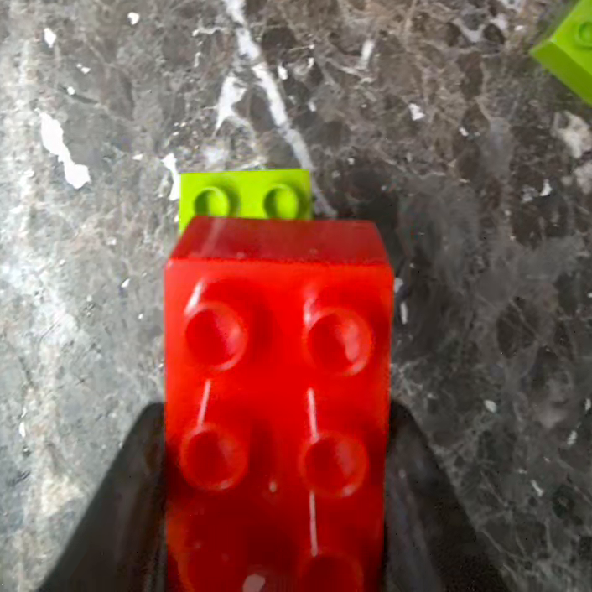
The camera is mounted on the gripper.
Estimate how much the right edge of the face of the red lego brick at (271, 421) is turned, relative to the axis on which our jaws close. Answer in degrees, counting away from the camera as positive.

-1

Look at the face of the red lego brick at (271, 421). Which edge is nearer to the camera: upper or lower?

upper

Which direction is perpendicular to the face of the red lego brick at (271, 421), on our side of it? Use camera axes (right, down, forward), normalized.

(0.02, 0.29, -0.96)

